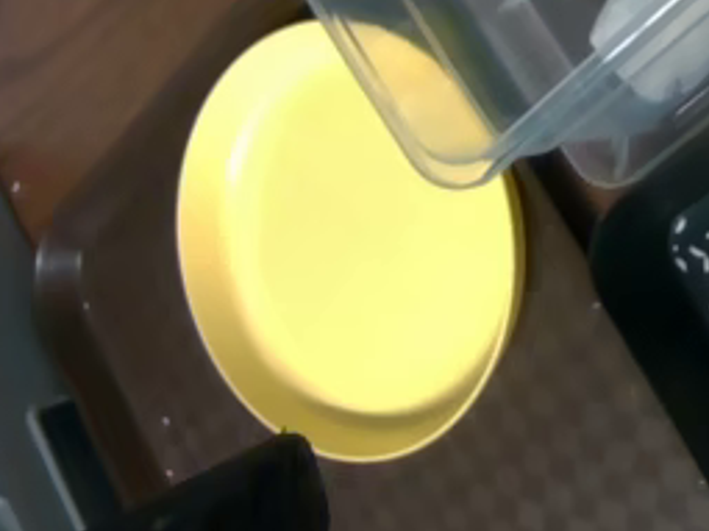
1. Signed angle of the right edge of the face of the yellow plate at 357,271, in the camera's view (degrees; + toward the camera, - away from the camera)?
45
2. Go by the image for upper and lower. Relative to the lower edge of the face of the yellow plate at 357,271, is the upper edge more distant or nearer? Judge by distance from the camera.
Nearer
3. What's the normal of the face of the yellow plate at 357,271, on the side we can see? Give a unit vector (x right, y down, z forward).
x=-0.70, y=0.14, z=-0.70
